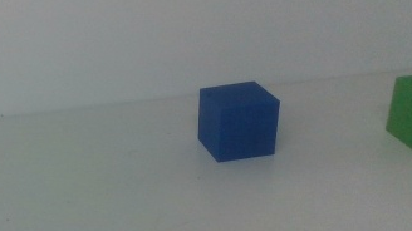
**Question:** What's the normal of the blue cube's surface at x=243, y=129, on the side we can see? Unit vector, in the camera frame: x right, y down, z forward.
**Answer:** (0.29, 0.43, -0.85)

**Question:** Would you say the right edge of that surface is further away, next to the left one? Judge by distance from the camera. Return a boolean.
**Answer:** true

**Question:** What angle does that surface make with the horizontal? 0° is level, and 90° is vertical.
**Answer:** 87°

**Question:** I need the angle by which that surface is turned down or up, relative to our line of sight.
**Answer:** down by 29°

